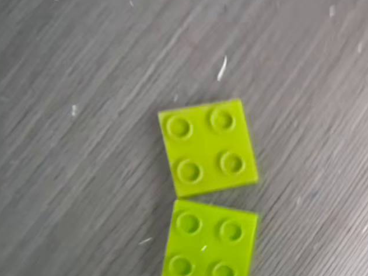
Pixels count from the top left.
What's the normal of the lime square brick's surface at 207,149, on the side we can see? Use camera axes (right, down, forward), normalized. [-0.23, -0.20, -0.95]
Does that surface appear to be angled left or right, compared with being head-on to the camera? left
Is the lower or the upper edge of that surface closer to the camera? the lower edge
